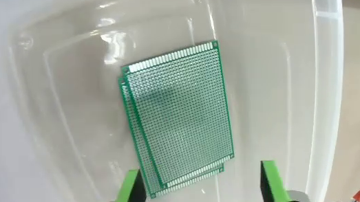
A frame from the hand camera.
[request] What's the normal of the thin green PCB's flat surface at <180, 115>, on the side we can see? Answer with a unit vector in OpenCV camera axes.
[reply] (0.34, 0.32, -0.89)
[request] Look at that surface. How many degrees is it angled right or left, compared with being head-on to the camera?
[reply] right by 22 deg
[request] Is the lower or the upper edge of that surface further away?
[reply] lower
